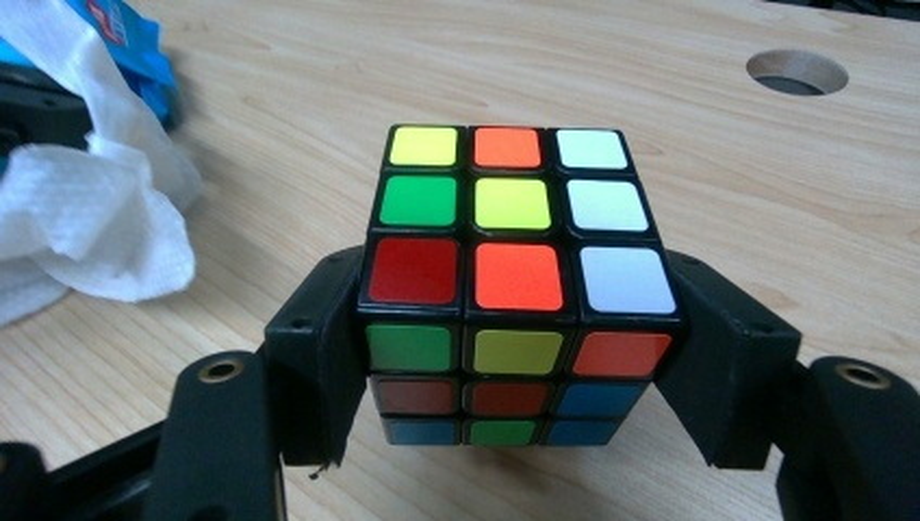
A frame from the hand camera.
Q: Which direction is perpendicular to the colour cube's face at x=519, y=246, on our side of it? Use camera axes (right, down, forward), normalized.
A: (0.04, -0.58, -0.81)
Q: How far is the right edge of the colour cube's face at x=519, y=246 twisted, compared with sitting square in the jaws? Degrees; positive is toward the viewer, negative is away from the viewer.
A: -2
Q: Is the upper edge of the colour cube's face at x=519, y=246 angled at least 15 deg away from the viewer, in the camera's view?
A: yes
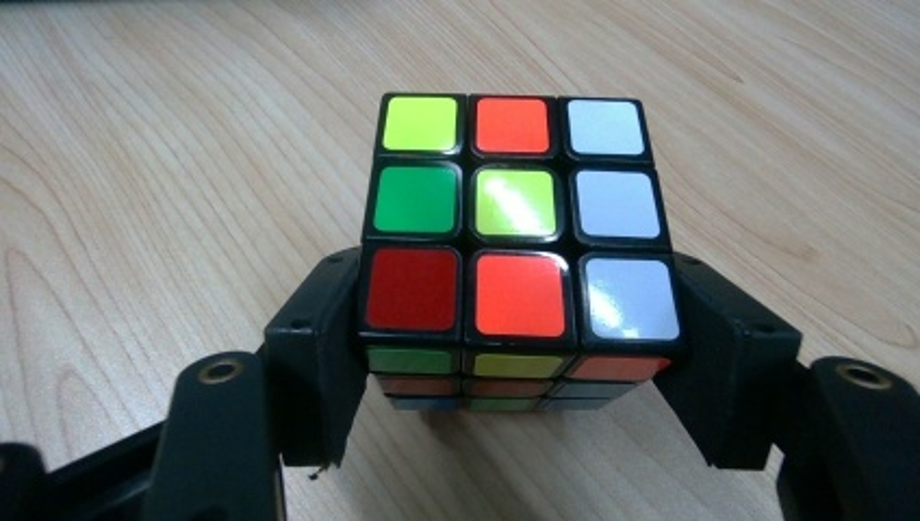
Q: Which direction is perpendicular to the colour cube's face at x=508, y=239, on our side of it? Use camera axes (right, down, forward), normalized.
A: (0.02, -0.42, -0.91)
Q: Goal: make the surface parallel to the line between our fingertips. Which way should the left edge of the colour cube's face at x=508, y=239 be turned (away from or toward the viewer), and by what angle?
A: turn it away from the viewer by 1 deg
